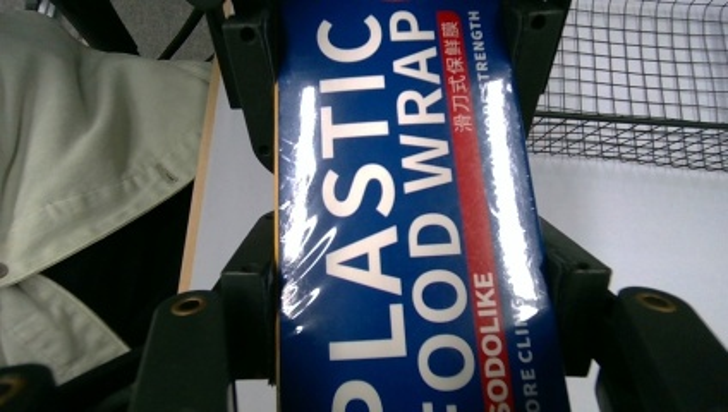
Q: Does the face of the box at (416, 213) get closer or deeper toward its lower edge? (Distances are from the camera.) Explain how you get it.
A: Normal (right, down, forward): (0.01, -0.23, -0.97)
Result: closer
